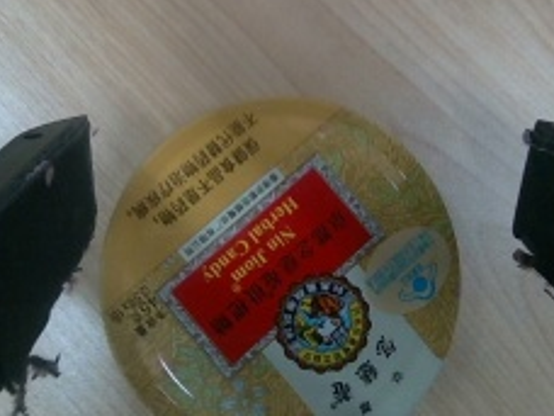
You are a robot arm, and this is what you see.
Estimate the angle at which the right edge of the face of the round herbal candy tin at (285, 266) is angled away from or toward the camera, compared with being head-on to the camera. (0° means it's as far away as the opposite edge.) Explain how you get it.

Normal (right, down, forward): x=0.10, y=0.04, z=-0.99
Result: 7 deg away

